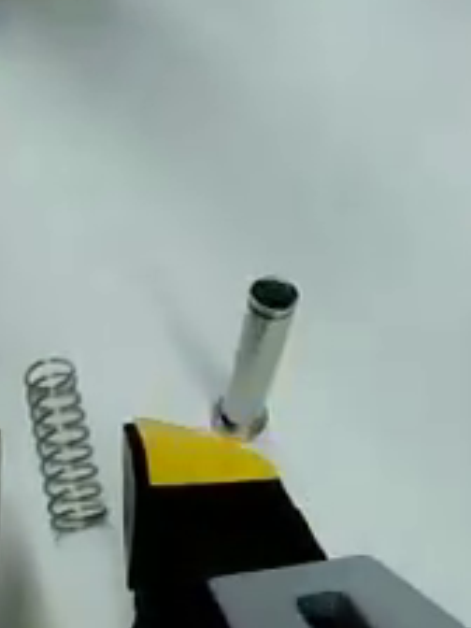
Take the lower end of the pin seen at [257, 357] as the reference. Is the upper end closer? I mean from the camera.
yes
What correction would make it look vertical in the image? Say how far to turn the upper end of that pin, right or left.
turn it left by 15 deg
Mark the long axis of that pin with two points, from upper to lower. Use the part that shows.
[277, 278] and [234, 436]
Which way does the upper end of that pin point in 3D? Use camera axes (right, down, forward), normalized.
x=0.11, y=-0.64, z=-0.76
